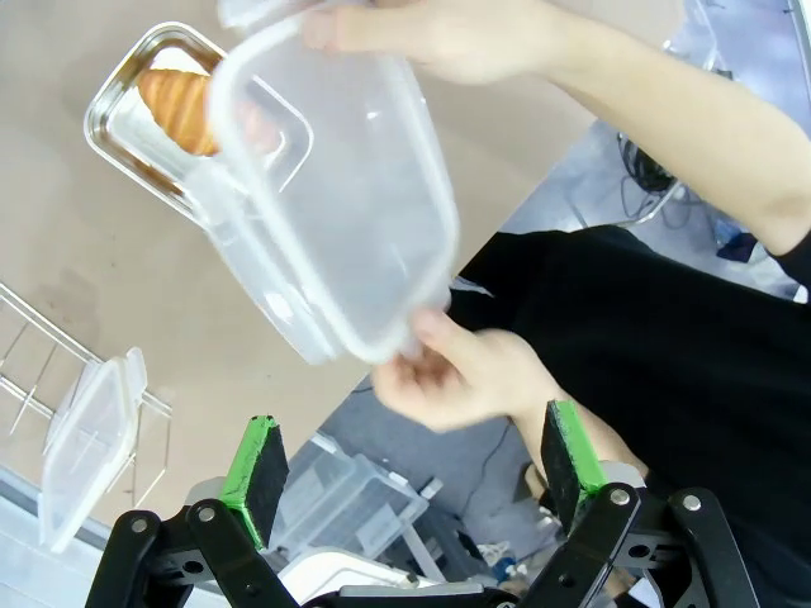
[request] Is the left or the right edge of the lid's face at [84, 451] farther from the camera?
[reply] Left.
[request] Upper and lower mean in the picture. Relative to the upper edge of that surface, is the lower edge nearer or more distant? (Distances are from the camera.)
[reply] Nearer.
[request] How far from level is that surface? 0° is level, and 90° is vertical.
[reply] 78 deg.
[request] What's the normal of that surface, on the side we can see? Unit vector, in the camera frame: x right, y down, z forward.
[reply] [-0.52, -0.50, -0.69]
